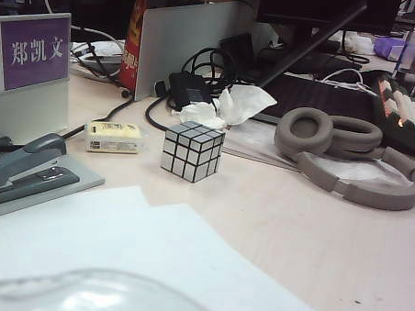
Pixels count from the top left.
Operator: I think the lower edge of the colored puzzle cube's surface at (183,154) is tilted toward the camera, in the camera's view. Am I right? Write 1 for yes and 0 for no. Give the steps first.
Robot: Normal (right, down, forward): (-0.49, 0.23, -0.84)
Result: 0
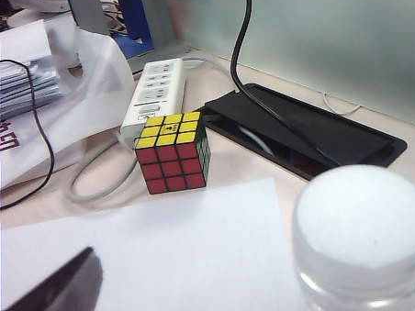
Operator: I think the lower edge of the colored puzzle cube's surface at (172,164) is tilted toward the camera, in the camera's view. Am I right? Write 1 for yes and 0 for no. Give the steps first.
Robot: Normal (right, down, forward): (-0.10, 0.59, -0.80)
Result: 0
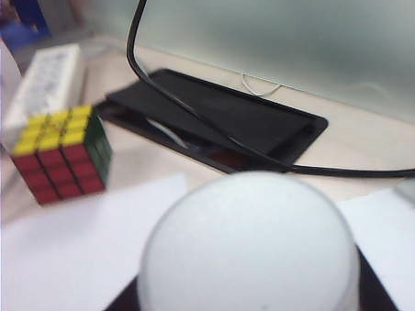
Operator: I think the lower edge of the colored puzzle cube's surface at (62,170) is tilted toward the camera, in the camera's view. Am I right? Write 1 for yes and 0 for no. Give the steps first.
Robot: Normal (right, down, forward): (0.06, 0.62, -0.78)
Result: 0
